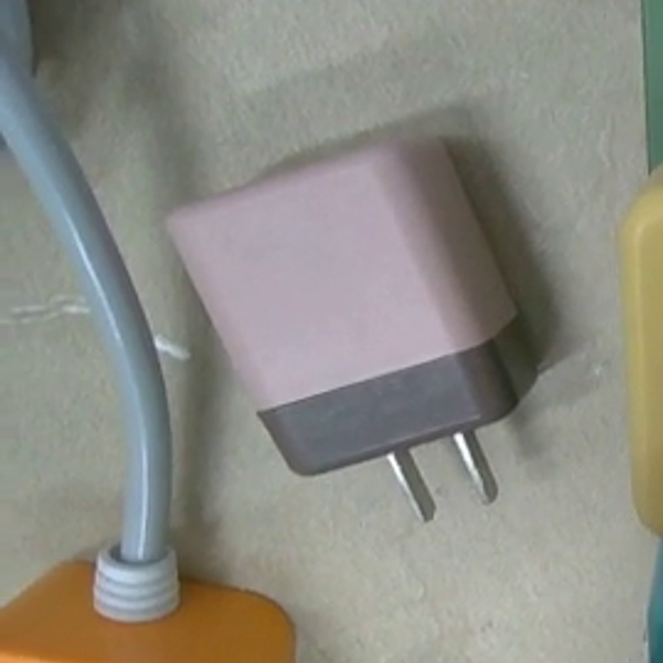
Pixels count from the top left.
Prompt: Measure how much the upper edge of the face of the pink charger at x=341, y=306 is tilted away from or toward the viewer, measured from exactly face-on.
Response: 12 degrees toward the viewer.

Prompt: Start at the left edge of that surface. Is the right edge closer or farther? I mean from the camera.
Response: Closer.

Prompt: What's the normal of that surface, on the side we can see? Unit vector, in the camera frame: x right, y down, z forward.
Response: x=-0.37, y=0.21, z=-0.91

